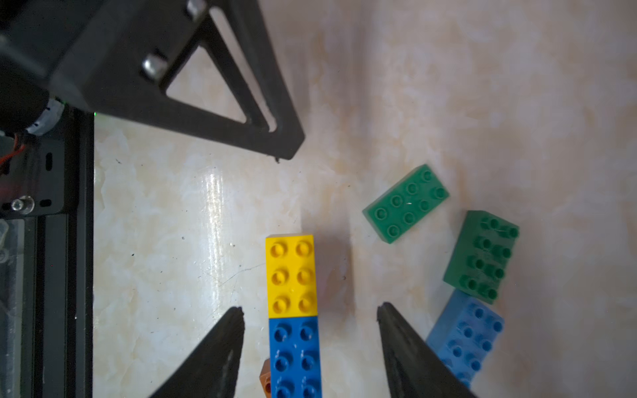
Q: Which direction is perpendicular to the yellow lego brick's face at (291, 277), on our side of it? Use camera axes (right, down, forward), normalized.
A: x=0.06, y=-0.10, z=-0.99
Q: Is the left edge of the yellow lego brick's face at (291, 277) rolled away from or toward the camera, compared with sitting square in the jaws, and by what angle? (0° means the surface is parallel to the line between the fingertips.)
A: 2° toward the camera
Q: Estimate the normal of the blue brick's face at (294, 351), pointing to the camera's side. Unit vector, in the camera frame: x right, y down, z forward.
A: x=0.02, y=-0.06, z=-1.00
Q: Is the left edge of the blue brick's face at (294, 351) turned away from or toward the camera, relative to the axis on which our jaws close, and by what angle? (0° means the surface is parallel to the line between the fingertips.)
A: 0°
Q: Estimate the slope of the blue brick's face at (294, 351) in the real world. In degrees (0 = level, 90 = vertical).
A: 0°
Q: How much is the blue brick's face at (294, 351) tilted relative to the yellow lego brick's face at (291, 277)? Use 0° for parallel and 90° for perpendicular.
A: 3°
